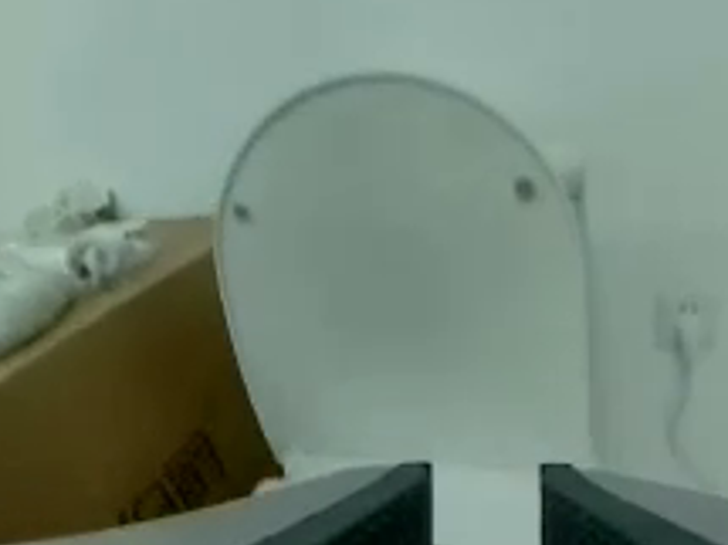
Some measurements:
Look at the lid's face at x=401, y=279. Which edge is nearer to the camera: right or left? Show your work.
Normal (right, down, forward): (-0.43, 0.31, -0.84)
Result: Right.

